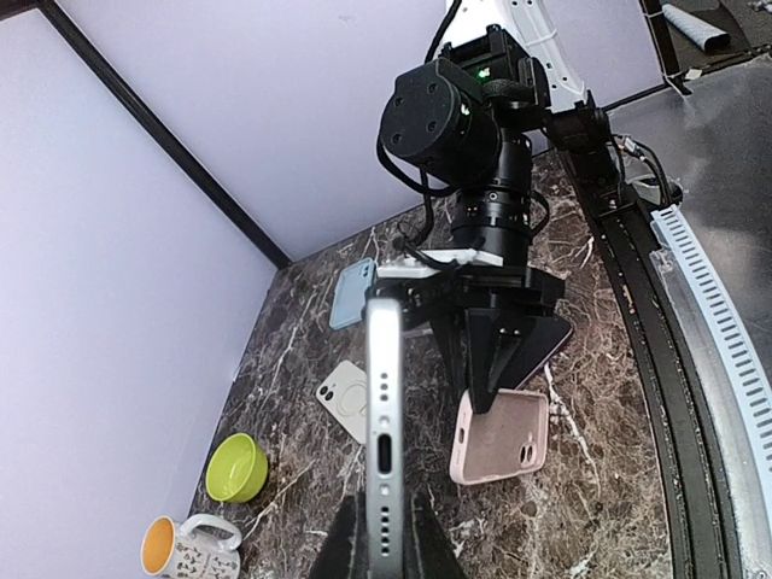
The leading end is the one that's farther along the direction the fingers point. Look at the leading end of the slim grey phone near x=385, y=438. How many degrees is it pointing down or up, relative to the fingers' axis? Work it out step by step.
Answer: Ends: upper x=385, y=298; lower x=384, y=578
Axis, lower to upper (right, down, forward): x=0.00, y=-0.95, z=0.31
Fingers: x=-0.02, y=-0.40, z=0.92
Result: up by 49°
